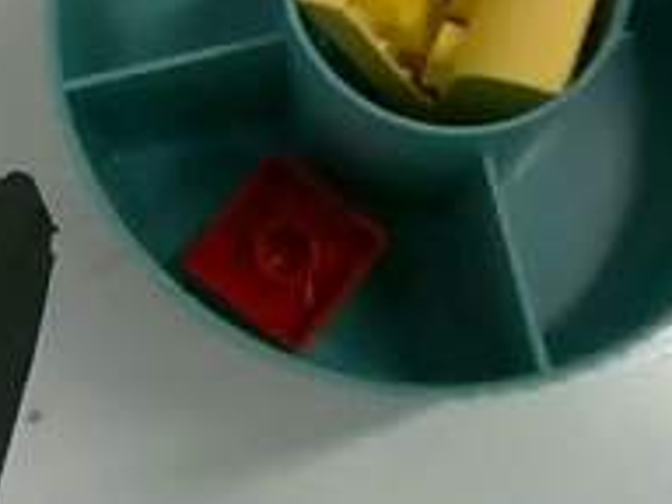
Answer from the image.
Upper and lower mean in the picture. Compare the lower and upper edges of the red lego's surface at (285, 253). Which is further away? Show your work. Normal (right, down, forward): x=0.13, y=-0.16, z=-0.98
Result: The upper edge
